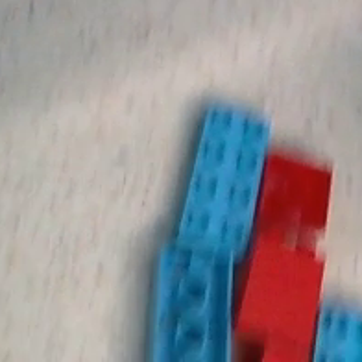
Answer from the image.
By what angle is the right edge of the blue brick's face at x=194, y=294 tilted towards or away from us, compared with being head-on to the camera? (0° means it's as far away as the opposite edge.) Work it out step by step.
Normal (right, down, forward): (0.13, -0.22, -0.97)
Result: away from us by 9 deg
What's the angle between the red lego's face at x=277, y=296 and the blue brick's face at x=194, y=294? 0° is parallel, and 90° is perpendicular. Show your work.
Normal (right, down, forward): (0.19, -0.22, -0.96)
Other normal: (0.13, -0.22, -0.97)
Result: 3 deg
